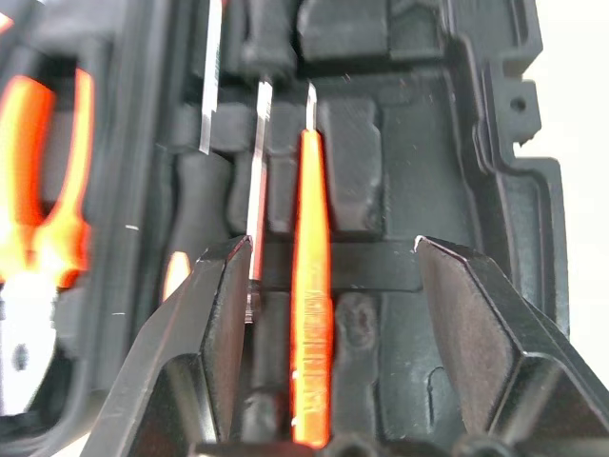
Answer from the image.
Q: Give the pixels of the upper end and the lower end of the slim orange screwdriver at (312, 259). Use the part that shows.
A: (312, 83) and (312, 447)
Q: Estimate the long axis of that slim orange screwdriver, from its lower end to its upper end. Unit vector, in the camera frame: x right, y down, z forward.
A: [0.01, -0.95, 0.31]
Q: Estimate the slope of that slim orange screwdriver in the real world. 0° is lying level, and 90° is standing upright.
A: 4 degrees
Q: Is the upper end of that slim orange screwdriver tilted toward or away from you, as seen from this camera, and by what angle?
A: away from me by 16 degrees
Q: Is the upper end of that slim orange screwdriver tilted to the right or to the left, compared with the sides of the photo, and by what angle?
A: 0 degrees
